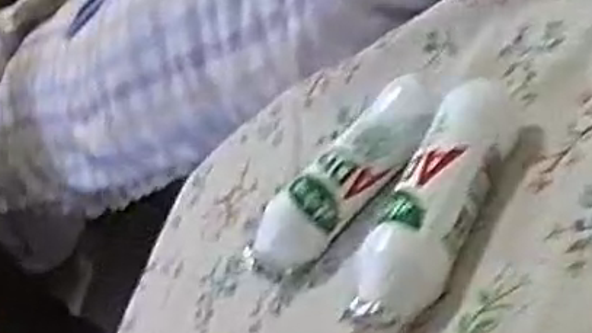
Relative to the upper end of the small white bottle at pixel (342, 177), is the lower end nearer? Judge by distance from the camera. No.
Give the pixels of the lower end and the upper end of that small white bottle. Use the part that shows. (259, 271) and (430, 89)
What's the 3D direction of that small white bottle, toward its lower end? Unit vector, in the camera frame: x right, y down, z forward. x=-0.68, y=0.71, z=0.20
